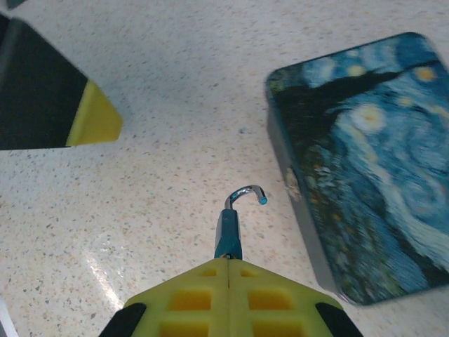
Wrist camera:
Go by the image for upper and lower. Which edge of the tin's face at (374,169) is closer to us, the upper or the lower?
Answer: The lower edge
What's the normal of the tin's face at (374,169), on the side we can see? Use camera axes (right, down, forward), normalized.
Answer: (-0.13, -0.32, -0.94)
